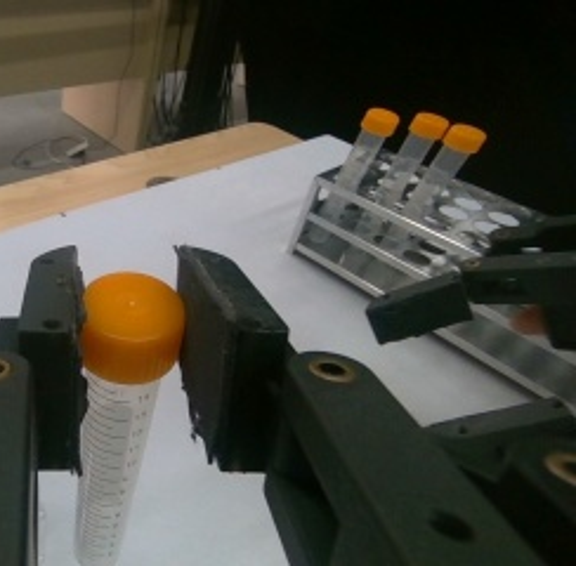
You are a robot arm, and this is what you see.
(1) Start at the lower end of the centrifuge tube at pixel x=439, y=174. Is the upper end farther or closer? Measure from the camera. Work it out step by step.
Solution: Ends: upper x=474, y=126; lower x=407, y=217
Axis, lower to upper (right, down, forward): [0.38, -0.69, -0.62]
Result: closer
